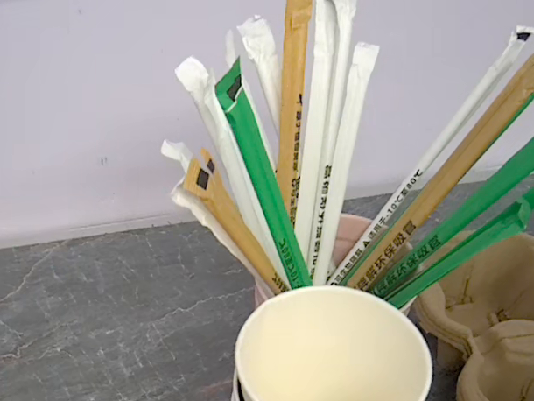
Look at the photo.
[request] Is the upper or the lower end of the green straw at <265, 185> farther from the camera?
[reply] Lower.
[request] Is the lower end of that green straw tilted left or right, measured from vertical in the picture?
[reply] Right.
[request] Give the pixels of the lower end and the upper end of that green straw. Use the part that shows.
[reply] <302, 289> and <223, 68>
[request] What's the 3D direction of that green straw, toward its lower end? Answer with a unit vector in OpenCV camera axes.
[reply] [0.35, 0.76, 0.55]
